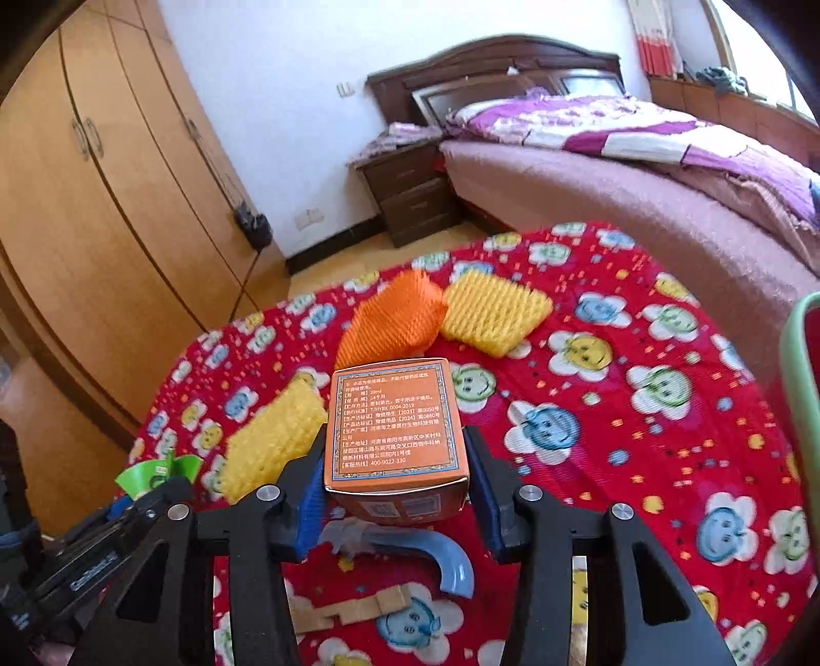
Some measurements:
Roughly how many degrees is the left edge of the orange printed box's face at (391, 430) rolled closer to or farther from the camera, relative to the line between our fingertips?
7° farther

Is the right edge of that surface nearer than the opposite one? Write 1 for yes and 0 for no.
1

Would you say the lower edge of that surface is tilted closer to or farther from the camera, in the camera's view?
Closer

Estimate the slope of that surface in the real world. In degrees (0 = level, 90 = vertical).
15°

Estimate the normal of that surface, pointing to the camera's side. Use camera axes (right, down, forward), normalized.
[-0.10, -0.68, -0.73]

